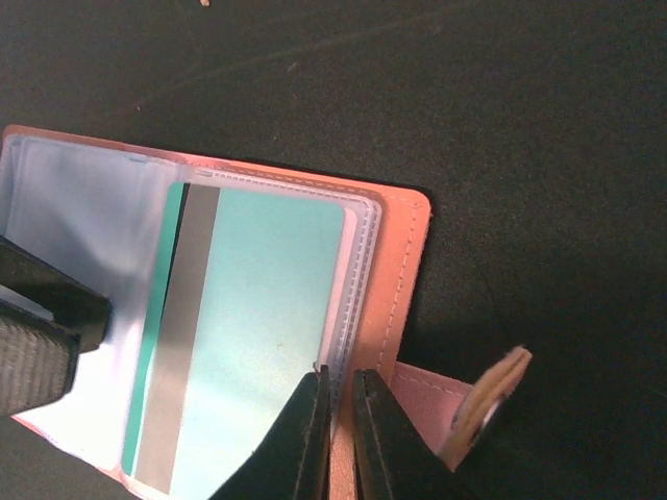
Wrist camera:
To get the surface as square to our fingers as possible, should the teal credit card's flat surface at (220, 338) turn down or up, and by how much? turn it 30 degrees down
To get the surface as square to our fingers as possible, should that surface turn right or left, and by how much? turn it 23 degrees right
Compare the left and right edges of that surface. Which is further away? the left edge
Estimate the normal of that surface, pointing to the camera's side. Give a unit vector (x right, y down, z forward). (-0.36, -0.06, -0.93)
